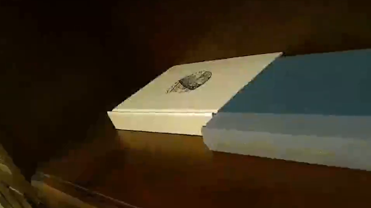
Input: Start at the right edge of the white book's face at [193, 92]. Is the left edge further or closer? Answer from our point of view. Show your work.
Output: Normal (right, down, forward): x=-0.41, y=-0.85, z=-0.34
Result: further
